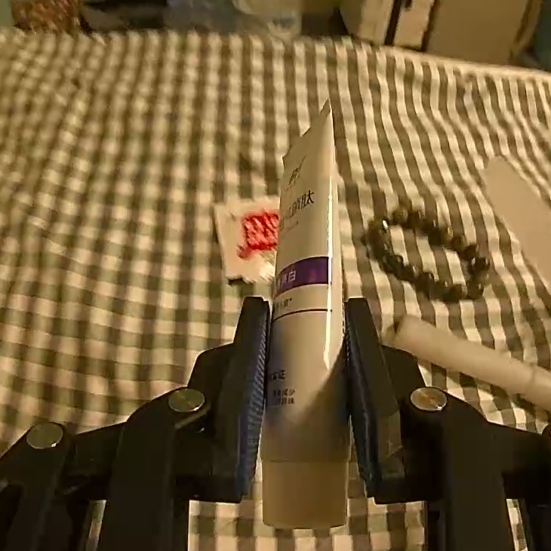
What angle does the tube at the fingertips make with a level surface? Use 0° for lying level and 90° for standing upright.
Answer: 2°
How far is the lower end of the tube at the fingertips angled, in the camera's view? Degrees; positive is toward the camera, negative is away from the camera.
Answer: 29
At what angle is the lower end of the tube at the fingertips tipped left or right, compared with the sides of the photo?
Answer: Left by 1°
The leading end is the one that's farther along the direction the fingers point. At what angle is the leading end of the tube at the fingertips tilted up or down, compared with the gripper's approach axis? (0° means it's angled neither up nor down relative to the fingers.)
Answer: Up by 36°
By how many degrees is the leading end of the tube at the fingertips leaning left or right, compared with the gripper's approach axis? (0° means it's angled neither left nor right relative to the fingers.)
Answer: Right by 2°
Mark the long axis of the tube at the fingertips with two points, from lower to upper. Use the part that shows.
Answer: (x=302, y=528) and (x=313, y=102)
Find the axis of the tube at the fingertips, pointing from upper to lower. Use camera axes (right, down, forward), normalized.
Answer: [-0.06, 0.88, -0.47]
